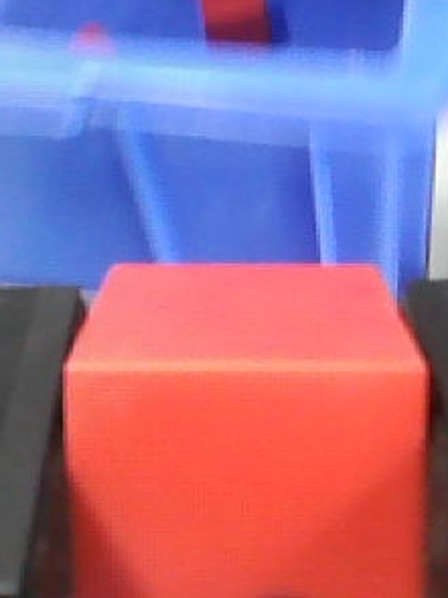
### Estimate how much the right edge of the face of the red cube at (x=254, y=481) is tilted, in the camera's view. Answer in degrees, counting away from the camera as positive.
3

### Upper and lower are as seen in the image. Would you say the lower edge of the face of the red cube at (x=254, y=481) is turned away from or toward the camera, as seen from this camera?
away

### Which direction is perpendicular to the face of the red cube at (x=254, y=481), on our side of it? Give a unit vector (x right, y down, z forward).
(0.02, 0.46, -0.89)

